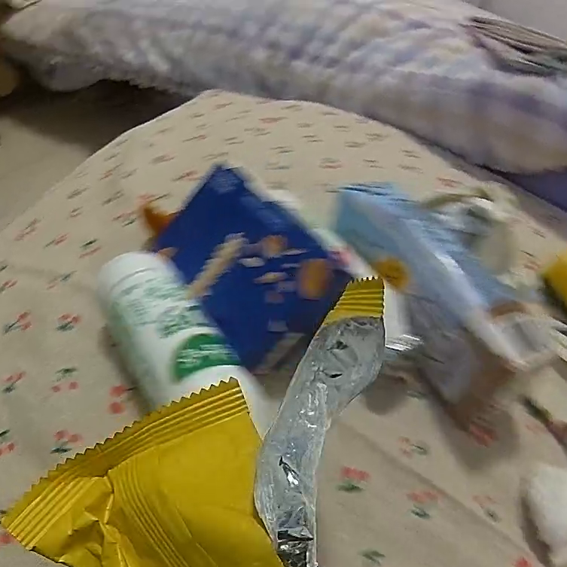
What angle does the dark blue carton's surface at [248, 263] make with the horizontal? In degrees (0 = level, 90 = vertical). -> 45 degrees
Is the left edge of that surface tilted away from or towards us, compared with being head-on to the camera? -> Away from us
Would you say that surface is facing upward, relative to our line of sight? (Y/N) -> Y
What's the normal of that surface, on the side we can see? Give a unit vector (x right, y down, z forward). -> x=-0.53, y=-0.28, z=-0.80
